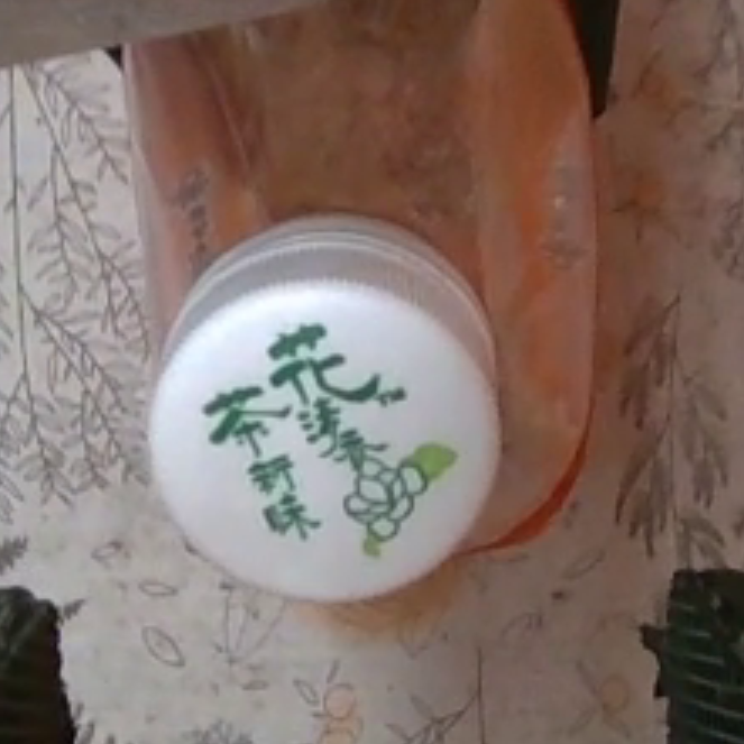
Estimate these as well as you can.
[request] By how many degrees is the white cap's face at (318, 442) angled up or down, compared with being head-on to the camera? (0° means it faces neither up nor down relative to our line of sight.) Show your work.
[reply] Normal (right, down, forward): (-0.01, 0.42, -0.91)
Result: Down by 28°
